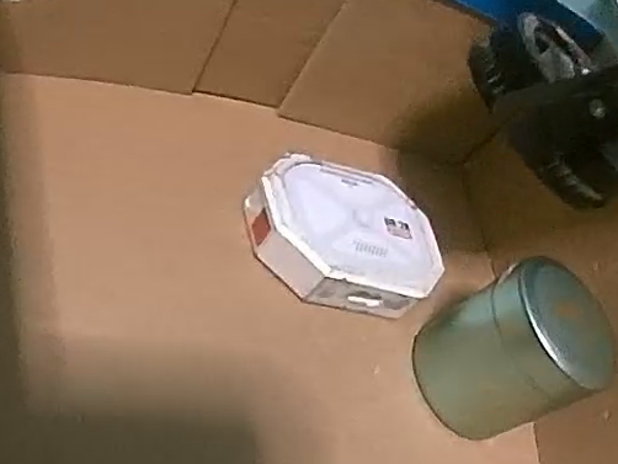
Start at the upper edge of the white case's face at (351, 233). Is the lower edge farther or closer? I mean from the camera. closer
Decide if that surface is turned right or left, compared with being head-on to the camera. right
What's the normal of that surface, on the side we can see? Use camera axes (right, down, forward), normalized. (0.46, -0.53, -0.71)
